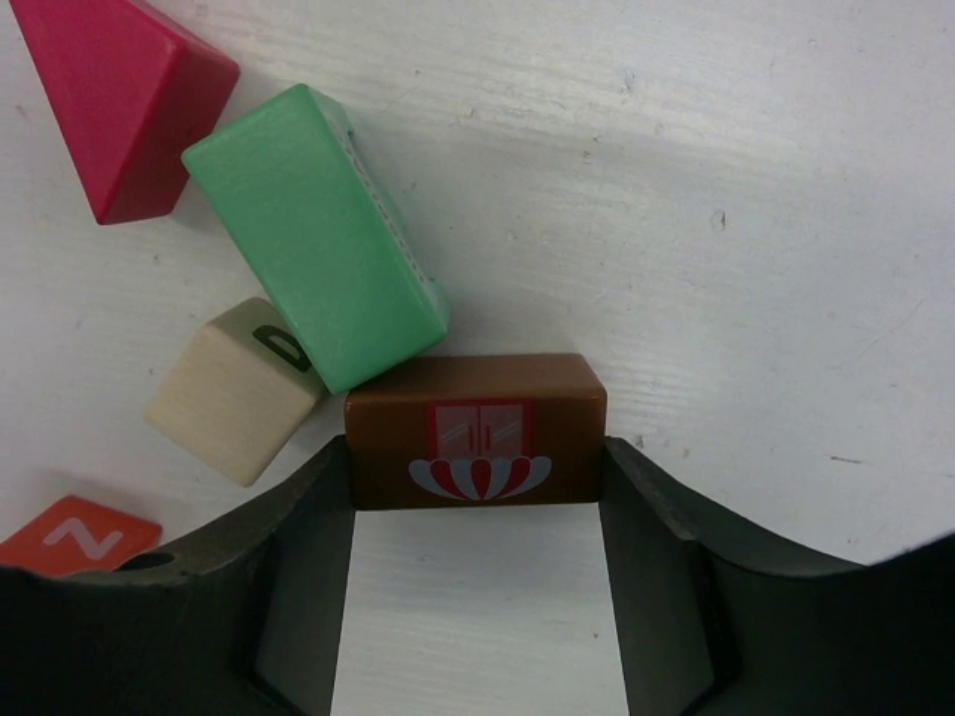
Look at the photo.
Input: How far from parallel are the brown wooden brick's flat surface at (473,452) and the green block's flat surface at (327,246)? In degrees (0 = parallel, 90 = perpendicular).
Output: 1°.
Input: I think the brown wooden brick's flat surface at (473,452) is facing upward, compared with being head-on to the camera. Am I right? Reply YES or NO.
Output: NO
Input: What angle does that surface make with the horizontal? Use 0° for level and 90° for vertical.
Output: 1°.
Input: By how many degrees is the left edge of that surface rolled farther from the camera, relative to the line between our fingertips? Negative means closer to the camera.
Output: -3
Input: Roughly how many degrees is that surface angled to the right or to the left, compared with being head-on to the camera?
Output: To the right by 1°.
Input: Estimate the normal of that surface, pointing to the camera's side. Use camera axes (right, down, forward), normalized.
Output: [0.03, 0.28, -0.96]
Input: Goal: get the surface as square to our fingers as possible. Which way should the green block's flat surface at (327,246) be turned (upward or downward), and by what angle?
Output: Turn it downward by 33°.
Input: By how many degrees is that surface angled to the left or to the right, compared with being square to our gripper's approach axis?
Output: To the right by 2°.
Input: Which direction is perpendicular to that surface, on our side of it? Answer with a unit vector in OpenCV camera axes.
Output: [0.02, 0.29, -0.96]
